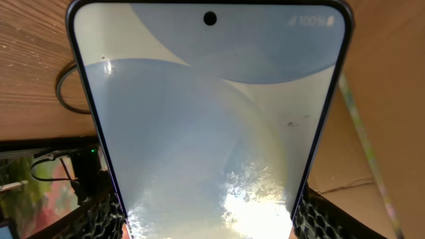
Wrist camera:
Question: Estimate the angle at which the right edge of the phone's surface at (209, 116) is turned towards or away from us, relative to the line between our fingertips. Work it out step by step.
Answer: Normal (right, down, forward): x=-0.01, y=0.46, z=-0.89
Line between the fingertips: x=1.00, y=0.01, z=0.00
Result: Towards us by 1 degree

